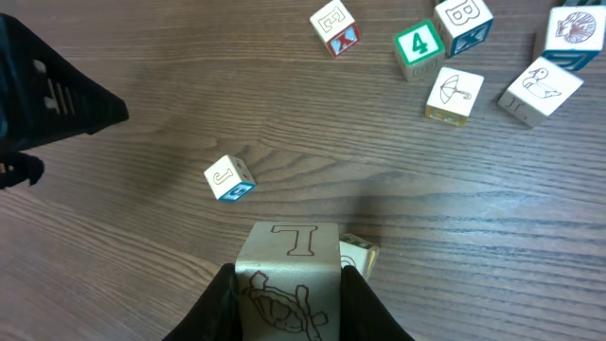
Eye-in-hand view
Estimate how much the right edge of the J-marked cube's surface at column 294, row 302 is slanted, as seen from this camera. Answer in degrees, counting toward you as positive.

5

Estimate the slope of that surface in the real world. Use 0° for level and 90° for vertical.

26 degrees

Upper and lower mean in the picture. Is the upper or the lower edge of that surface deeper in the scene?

Lower

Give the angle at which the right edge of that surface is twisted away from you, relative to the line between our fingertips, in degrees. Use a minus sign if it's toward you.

-3

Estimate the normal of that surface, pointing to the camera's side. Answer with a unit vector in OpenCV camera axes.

[-0.05, 0.19, -0.98]

